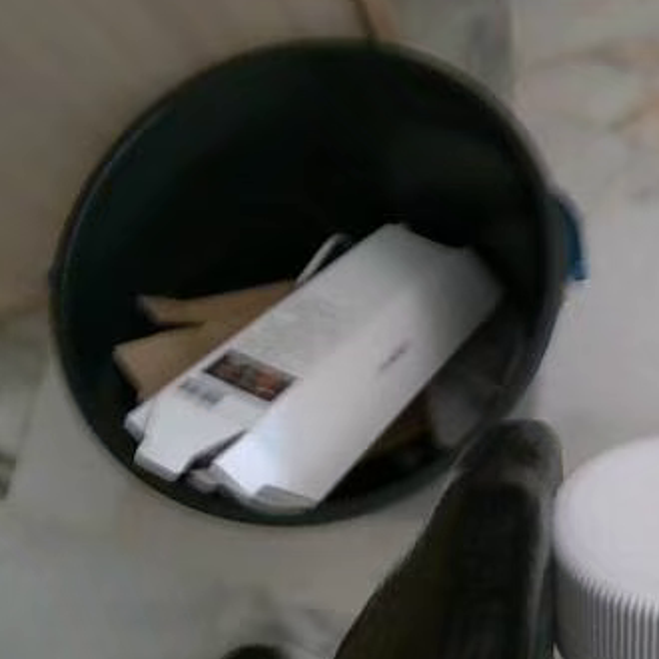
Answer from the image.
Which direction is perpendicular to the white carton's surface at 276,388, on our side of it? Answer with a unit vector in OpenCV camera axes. (0.15, -0.67, -0.72)
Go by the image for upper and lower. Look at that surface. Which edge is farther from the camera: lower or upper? Upper.
